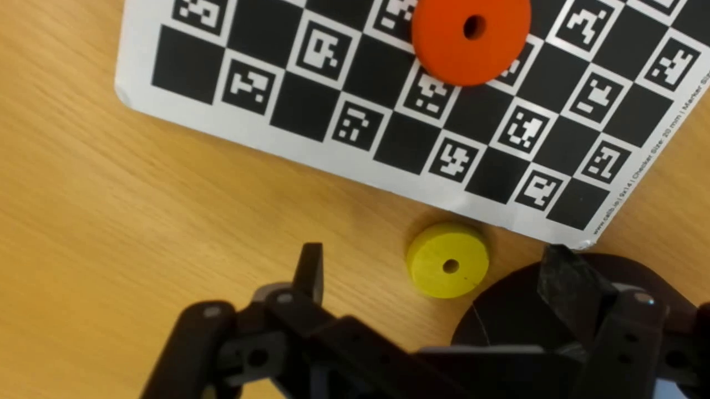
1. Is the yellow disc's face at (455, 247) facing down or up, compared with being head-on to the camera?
down
